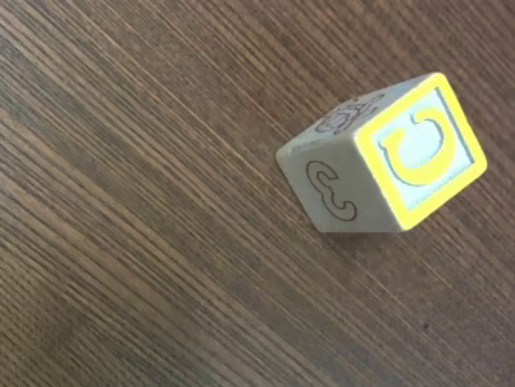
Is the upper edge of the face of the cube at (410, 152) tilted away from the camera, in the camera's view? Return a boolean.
true
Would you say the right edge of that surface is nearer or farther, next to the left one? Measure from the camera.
farther
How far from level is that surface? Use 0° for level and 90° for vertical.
2 degrees
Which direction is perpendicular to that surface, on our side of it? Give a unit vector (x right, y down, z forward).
x=0.52, y=-0.09, z=-0.85
